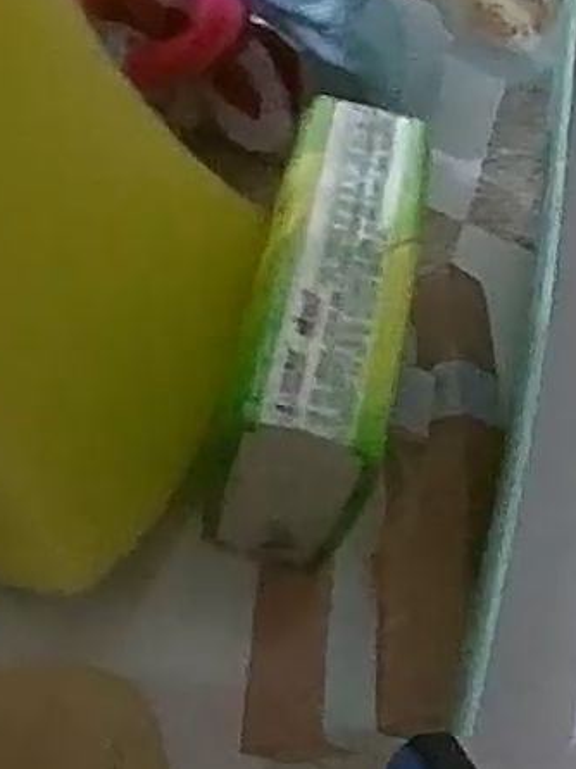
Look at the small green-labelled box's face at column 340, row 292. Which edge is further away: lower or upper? the upper edge
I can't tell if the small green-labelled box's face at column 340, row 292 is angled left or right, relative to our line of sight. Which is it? right
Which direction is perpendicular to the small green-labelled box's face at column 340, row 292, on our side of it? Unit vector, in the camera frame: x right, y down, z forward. (0.15, -0.48, -0.87)
